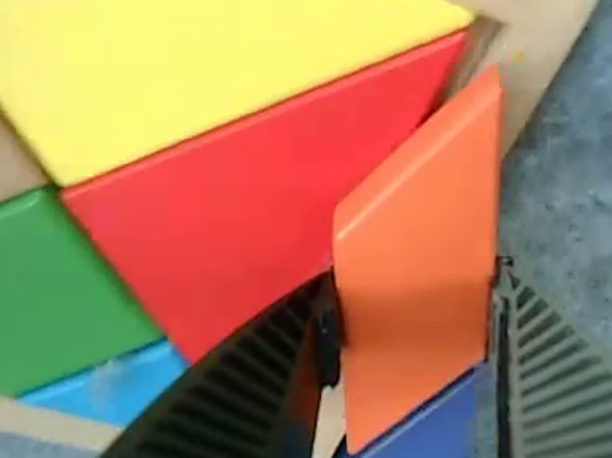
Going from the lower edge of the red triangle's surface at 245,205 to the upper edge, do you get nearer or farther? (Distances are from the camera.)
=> nearer
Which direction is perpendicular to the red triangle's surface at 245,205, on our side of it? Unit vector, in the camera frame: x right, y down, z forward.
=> x=-0.05, y=0.59, z=-0.81
